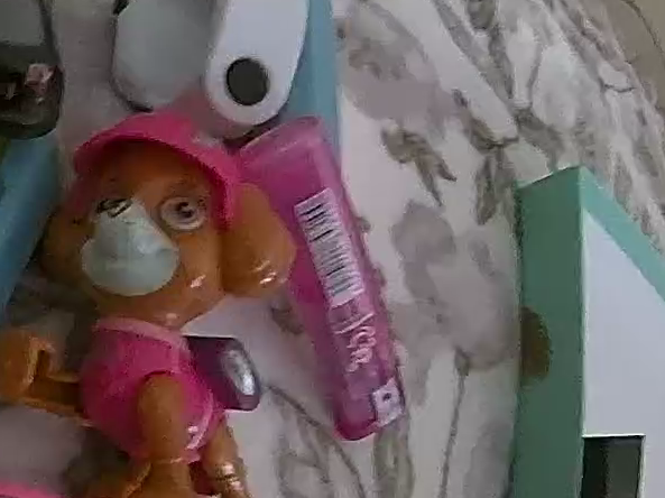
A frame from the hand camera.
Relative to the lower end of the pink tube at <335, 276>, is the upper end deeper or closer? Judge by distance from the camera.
Closer.
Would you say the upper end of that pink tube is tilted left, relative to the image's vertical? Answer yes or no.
Yes.
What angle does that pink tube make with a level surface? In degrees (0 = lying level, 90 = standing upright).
24°.
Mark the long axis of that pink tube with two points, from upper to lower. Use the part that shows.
<282, 122> and <374, 434>
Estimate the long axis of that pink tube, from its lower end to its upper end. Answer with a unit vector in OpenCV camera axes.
[-0.25, -0.82, -0.51]
